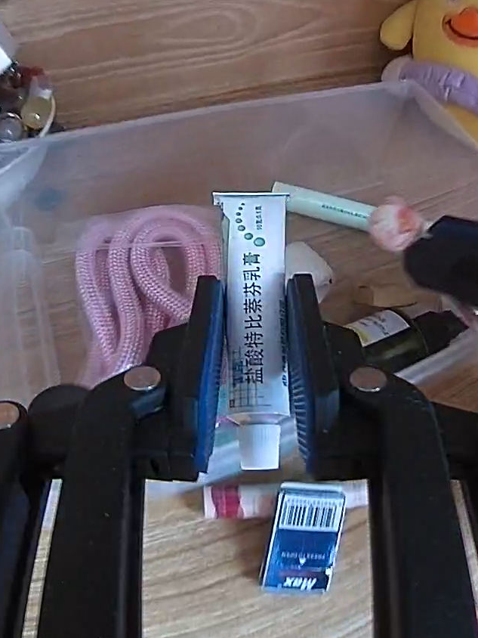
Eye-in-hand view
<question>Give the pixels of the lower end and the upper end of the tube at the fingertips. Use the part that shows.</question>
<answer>[258, 469] and [252, 192]</answer>
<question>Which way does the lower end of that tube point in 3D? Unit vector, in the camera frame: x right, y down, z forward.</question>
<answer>x=0.01, y=1.00, z=-0.02</answer>
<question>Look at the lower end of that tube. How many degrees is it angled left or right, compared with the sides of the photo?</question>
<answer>Right by 1 degree</answer>
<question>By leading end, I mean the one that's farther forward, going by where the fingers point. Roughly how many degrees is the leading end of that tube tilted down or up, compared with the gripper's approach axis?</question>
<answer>Up by 56 degrees</answer>
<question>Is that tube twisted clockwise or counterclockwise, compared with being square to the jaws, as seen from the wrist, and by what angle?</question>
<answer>Counterclockwise by 2 degrees</answer>
